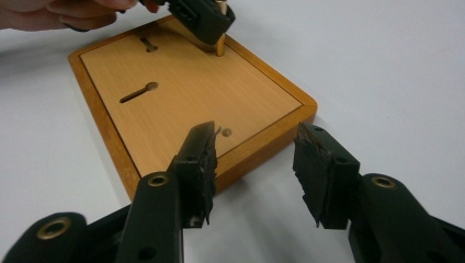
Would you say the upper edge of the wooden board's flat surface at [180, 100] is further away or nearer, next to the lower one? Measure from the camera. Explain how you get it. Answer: Normal (right, down, forward): x=-0.06, y=-0.60, z=-0.80
Result: further away
